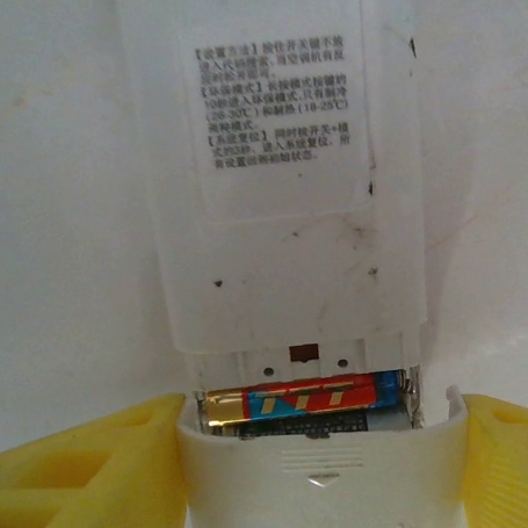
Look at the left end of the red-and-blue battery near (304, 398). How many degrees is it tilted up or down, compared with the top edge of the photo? Down by 6°
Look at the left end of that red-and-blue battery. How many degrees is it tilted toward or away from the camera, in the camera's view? Away from the camera by 1°
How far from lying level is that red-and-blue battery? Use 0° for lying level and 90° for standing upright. 1°
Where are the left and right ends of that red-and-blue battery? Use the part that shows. (204, 408) and (402, 388)
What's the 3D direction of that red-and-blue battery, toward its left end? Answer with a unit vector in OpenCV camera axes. (-0.99, 0.09, 0.08)
